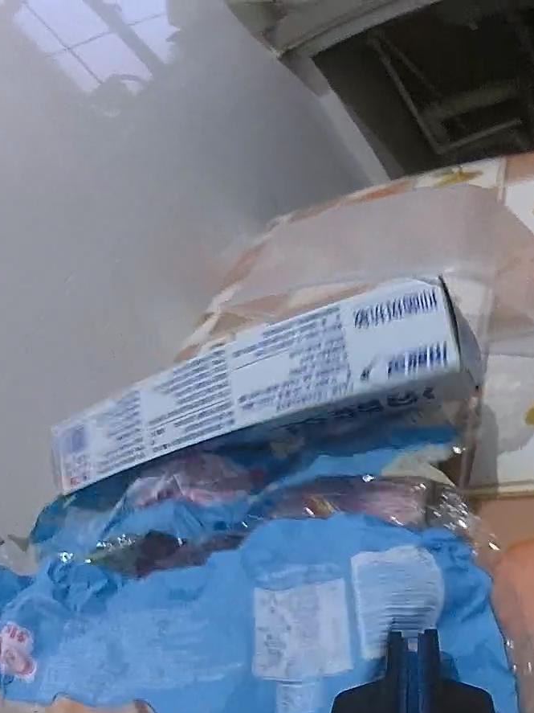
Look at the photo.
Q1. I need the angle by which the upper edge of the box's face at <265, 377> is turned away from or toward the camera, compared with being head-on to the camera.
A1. 19 degrees away

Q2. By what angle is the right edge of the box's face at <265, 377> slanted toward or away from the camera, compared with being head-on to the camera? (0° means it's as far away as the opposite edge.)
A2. 33 degrees toward

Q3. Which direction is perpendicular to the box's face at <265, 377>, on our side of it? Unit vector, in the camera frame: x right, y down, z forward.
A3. [-0.52, -0.32, -0.80]

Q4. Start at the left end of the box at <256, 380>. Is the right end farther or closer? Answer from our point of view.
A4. Closer

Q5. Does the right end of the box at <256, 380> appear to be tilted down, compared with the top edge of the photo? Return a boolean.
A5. False

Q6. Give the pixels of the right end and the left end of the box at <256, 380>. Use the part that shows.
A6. <471, 322> and <51, 464>

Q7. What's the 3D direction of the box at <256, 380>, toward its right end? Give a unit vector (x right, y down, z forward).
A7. [0.85, -0.28, -0.44]

